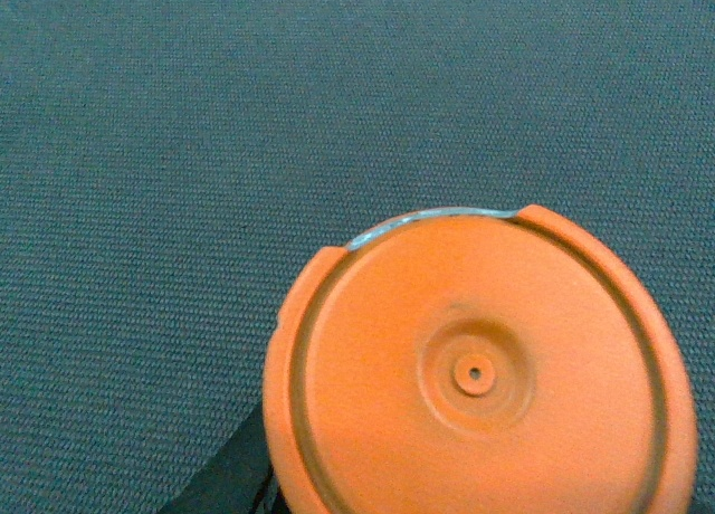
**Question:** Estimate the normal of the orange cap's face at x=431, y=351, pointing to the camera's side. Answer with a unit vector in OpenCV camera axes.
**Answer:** [-0.04, -0.29, -0.96]

